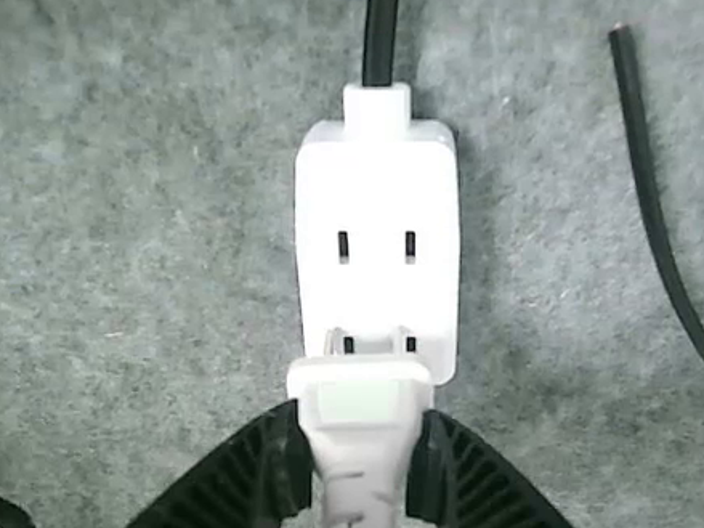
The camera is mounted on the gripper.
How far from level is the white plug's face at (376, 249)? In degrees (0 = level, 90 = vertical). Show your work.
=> Normal (right, down, forward): [-0.09, 0.37, -0.93]
Up: [-0.15, 0.42, -0.90]
Result: 5 degrees.
